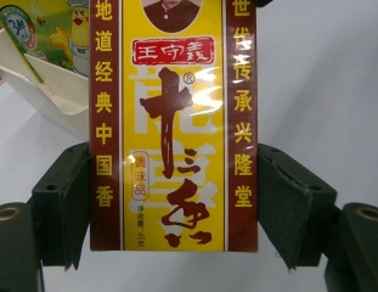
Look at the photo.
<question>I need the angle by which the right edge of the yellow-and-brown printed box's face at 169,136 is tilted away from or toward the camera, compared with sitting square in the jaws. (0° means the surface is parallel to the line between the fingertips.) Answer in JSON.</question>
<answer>{"direction": "toward", "degrees": 3}</answer>
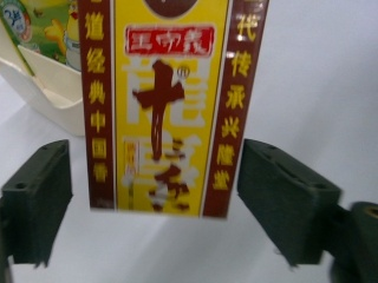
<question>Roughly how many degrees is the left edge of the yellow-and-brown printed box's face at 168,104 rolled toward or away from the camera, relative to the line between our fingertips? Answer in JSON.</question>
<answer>{"direction": "away", "degrees": 6}</answer>
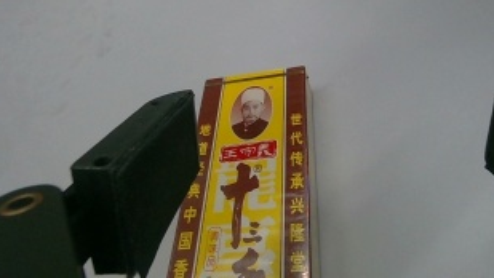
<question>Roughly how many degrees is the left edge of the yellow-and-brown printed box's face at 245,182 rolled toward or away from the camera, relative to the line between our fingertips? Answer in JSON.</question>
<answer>{"direction": "away", "degrees": 10}</answer>
